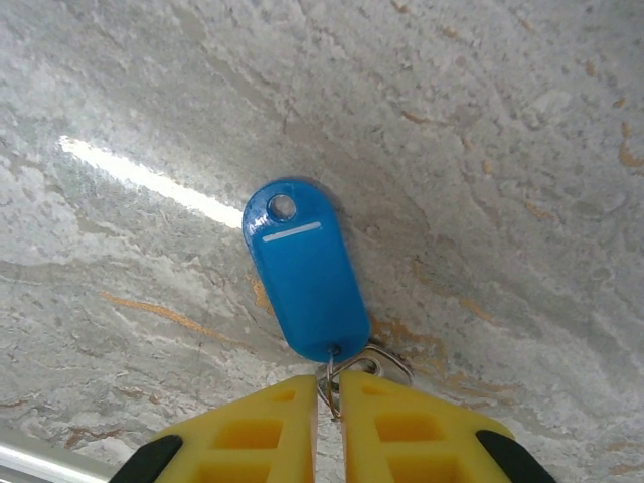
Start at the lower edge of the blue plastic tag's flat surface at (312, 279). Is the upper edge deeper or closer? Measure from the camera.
Closer
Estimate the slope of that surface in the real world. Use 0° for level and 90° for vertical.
5°
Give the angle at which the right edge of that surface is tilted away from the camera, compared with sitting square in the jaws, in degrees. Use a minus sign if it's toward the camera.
1
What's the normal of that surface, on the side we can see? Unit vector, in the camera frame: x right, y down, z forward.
[0.01, 0.33, -0.94]
